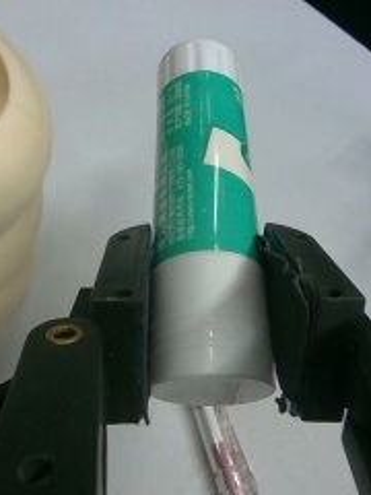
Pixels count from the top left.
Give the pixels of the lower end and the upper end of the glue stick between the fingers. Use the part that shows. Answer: column 216, row 405 and column 198, row 40
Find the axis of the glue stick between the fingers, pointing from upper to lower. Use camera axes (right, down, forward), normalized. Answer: (0.01, 0.85, -0.53)
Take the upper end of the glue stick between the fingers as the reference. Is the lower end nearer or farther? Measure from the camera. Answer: Nearer.
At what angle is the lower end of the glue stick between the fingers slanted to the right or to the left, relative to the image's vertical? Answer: 3° to the right.
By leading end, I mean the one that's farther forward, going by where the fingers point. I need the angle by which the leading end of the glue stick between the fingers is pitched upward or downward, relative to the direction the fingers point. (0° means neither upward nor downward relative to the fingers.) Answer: 41° upward.
